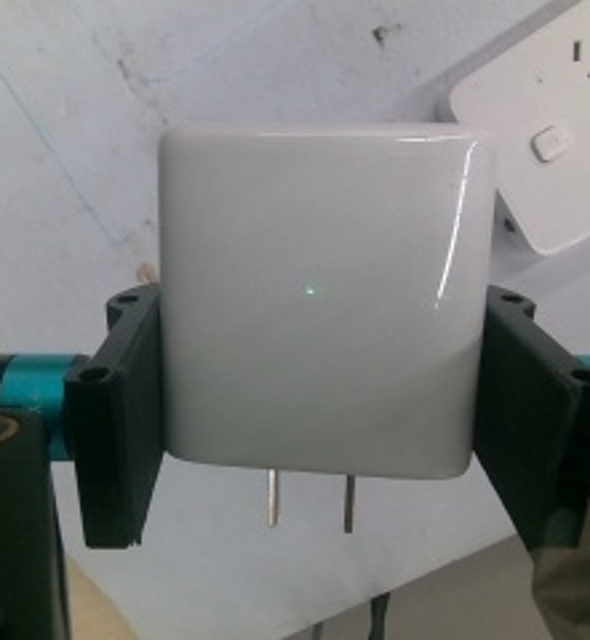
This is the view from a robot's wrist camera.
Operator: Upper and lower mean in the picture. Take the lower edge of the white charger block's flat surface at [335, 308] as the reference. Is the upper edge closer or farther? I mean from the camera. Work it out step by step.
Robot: Normal (right, down, forward): [-0.05, 0.20, -0.98]
Result: closer
